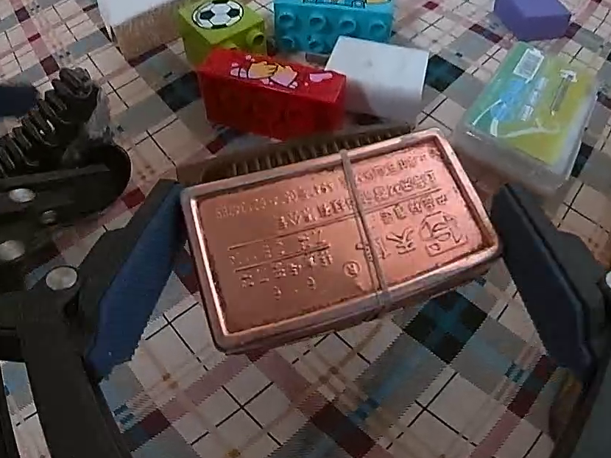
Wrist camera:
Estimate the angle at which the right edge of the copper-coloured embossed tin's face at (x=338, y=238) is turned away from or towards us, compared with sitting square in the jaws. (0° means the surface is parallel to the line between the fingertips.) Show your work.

Normal (right, down, forward): [0.03, -0.36, -0.93]
Line between the fingertips: [1.00, 0.01, -0.07]
Result: 5 deg away from us

